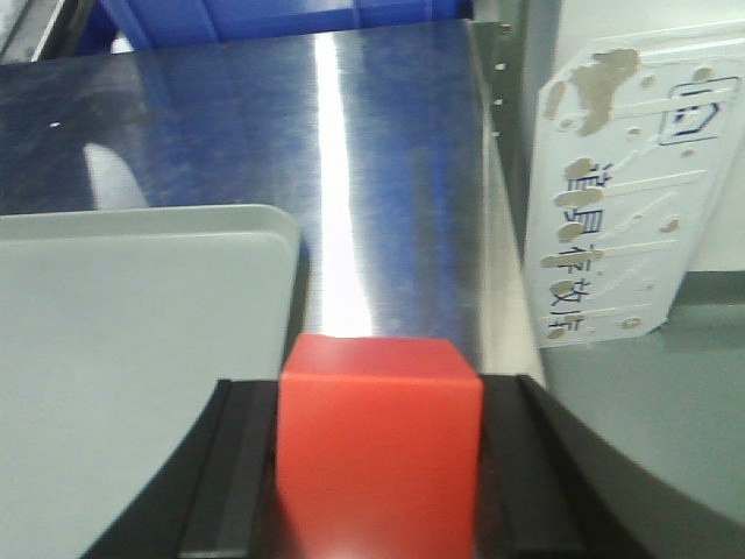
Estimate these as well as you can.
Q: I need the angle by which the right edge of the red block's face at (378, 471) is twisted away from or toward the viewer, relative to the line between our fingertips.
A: 3° away from the viewer
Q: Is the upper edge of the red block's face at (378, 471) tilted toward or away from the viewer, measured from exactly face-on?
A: Toward the viewer
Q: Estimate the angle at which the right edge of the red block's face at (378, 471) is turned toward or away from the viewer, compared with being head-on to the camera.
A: 5° away from the viewer
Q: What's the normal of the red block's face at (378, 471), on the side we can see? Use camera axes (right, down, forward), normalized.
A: (0.07, 0.18, -0.98)
